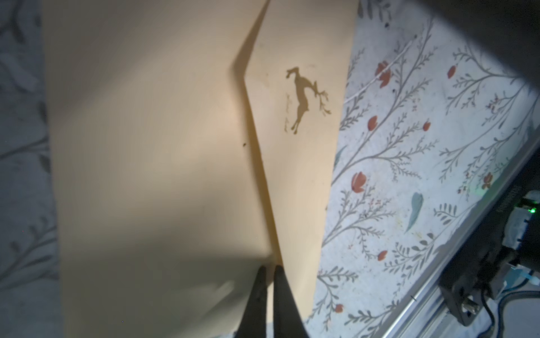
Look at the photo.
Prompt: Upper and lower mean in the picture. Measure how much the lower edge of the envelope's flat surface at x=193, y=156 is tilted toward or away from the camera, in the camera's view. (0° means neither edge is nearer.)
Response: Away by 8°.

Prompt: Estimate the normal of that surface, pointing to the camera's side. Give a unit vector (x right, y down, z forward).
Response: (0.37, 0.19, -0.91)

